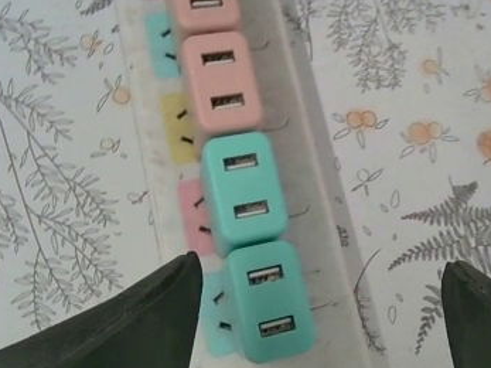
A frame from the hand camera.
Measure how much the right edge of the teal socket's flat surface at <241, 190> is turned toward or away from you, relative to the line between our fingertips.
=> 12° away
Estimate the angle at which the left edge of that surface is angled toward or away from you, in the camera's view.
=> 3° toward
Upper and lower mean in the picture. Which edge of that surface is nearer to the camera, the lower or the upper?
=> Lower
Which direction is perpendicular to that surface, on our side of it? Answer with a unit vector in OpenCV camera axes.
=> [0.06, -0.23, -0.97]
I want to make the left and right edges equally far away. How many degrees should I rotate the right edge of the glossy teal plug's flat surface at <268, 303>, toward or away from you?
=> Turn it 4° toward me
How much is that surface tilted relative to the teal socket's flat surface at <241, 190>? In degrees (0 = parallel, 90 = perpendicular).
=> 2°
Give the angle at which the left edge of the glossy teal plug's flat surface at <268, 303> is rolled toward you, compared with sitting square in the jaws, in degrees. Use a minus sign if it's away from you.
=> 10
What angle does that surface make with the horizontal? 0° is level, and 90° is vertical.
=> 3°
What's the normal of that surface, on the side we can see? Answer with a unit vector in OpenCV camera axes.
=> [0.03, -0.25, -0.97]
